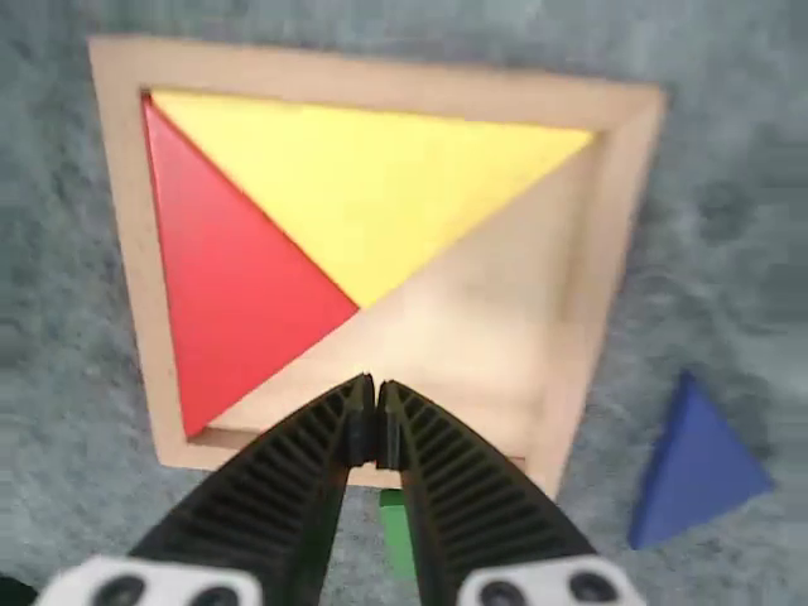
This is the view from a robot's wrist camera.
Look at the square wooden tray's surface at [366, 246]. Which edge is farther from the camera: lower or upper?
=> Lower
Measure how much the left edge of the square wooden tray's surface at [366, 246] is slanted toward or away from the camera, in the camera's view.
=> 5 deg away
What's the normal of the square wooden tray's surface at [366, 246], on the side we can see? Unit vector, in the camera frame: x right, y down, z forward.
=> [-0.02, 0.49, -0.87]
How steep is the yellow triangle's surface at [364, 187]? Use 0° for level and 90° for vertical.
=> 1 deg
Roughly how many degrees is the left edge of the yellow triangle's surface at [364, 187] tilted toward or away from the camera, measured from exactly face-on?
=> 7 deg away
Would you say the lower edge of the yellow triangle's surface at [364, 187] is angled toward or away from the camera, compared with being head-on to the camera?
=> Away
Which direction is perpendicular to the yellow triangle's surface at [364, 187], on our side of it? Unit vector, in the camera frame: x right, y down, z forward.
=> [-0.05, 0.47, -0.88]
